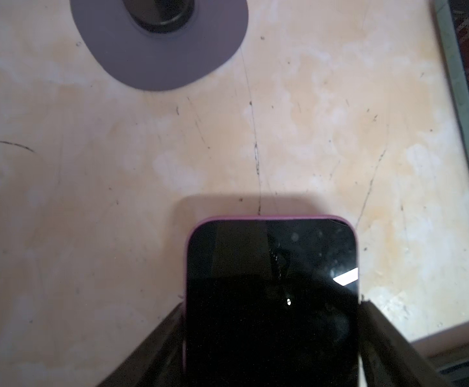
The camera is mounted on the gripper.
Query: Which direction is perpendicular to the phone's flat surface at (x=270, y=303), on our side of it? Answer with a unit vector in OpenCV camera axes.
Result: (-0.11, -0.09, -0.99)
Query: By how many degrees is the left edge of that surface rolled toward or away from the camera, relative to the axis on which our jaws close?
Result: 3 degrees toward the camera
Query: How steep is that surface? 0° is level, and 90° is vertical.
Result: 2 degrees
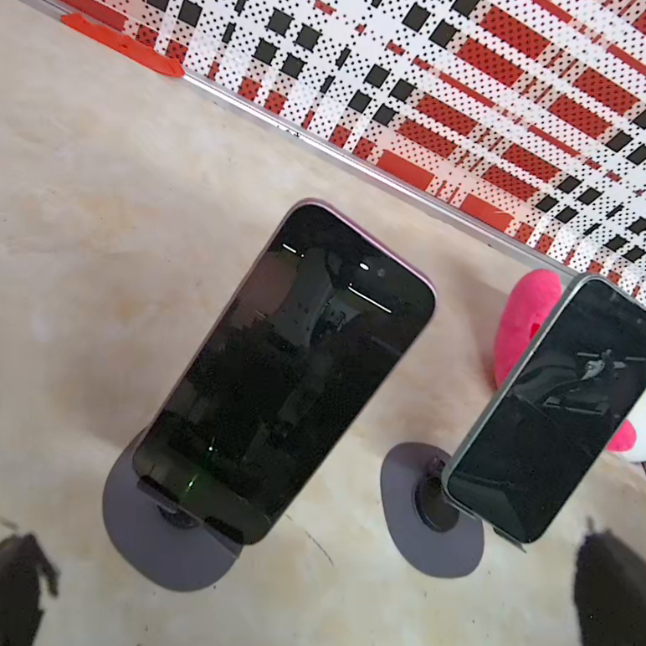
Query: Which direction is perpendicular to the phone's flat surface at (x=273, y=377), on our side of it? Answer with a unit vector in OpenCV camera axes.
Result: (-0.03, 0.39, -0.92)
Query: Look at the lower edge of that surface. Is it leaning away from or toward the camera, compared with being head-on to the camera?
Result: away from the camera
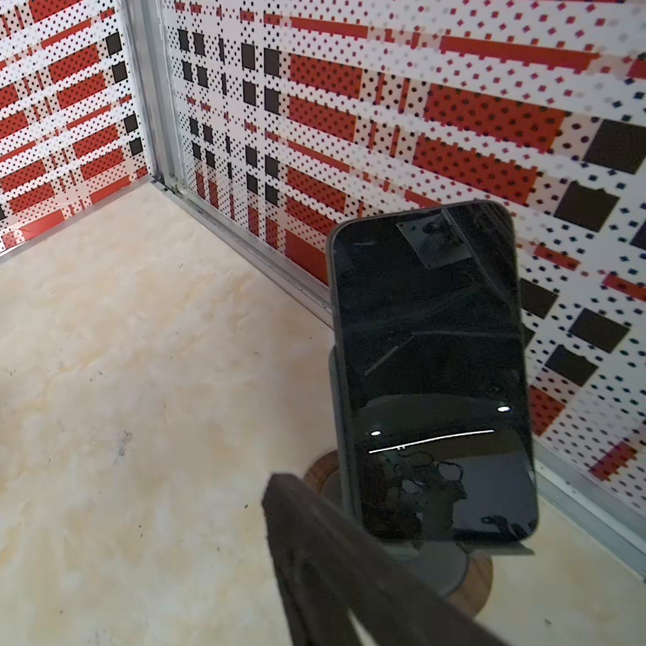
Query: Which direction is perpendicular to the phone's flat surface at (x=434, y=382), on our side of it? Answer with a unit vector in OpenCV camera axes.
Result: (0.27, 0.17, -0.95)
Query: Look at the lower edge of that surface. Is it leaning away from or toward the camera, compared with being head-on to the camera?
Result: away from the camera
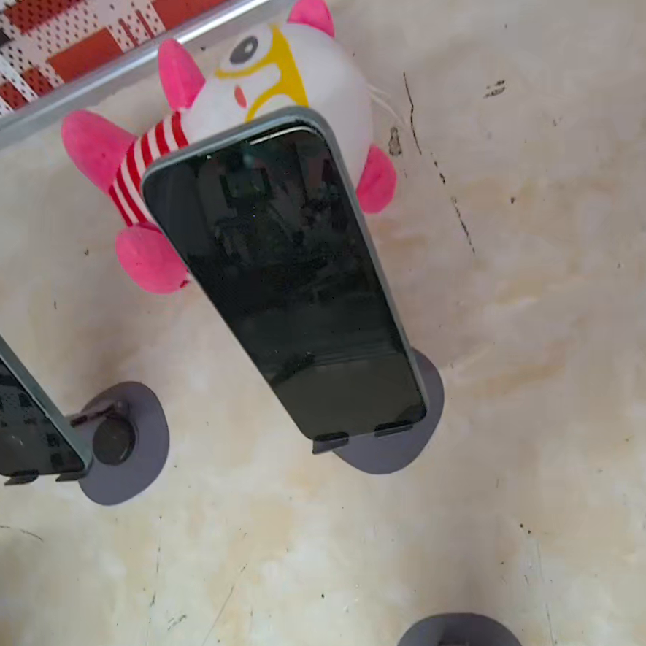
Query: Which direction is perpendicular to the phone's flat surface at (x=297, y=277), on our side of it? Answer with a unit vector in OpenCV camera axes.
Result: (-0.10, 0.64, -0.76)
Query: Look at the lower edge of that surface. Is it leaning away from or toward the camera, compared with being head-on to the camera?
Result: away from the camera
